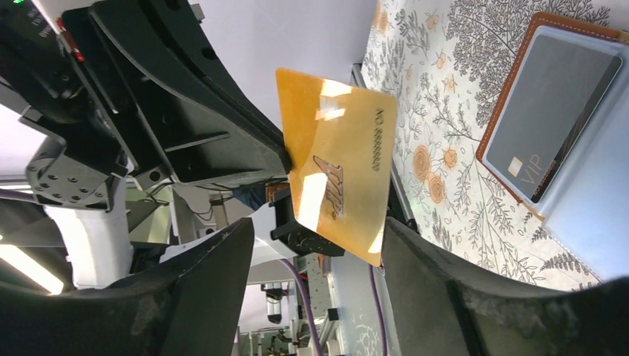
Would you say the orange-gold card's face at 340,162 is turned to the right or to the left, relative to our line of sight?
to the left
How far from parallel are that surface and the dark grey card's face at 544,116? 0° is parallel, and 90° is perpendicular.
39°
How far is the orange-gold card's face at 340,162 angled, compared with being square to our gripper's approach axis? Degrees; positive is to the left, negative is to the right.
44
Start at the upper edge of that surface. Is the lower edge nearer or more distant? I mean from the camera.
more distant
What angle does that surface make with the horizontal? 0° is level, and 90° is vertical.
41°
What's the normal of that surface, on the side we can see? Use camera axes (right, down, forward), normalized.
[-0.69, 0.40, -0.61]
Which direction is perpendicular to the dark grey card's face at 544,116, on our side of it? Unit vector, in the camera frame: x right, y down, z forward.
[-0.99, 0.03, -0.14]
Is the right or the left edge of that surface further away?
the left edge
